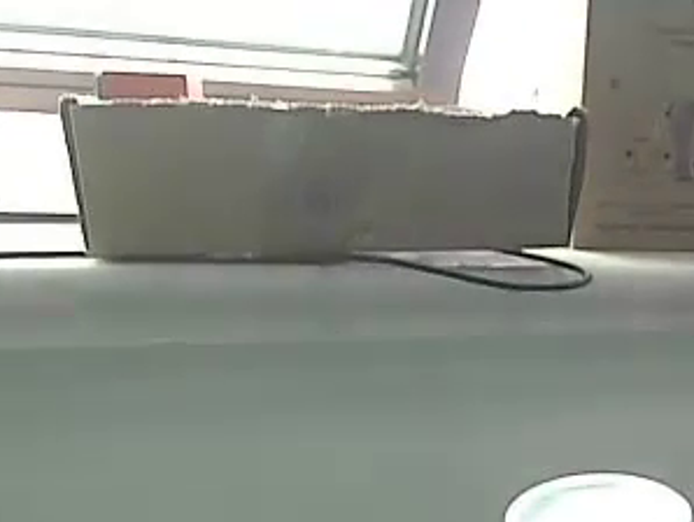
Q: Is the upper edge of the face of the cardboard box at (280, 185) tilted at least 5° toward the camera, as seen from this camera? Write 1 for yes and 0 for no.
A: 1
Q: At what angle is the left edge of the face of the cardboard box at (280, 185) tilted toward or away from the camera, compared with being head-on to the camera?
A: toward by 9°
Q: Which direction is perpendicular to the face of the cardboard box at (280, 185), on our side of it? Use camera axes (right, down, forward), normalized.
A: [0.19, 0.45, -0.87]
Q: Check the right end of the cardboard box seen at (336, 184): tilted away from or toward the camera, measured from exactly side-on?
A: away
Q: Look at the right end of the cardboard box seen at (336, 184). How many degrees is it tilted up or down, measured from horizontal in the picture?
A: down by 1°
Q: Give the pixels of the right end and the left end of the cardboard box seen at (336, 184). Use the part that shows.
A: (578, 186) and (71, 181)
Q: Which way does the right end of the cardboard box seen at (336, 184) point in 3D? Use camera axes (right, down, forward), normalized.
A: [0.98, -0.04, 0.18]
